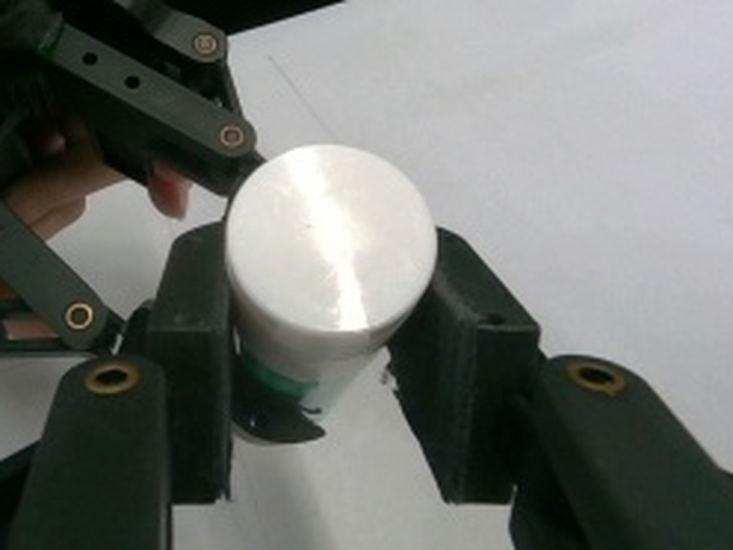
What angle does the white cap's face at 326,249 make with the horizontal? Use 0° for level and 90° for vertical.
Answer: 26°.
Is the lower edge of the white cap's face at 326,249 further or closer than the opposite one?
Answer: Closer.
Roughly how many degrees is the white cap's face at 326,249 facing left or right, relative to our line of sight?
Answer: 7° right.
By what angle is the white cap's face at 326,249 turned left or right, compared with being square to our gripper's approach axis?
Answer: 0°.
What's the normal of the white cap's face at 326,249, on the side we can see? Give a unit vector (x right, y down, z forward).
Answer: x=0.16, y=-0.40, z=-0.90
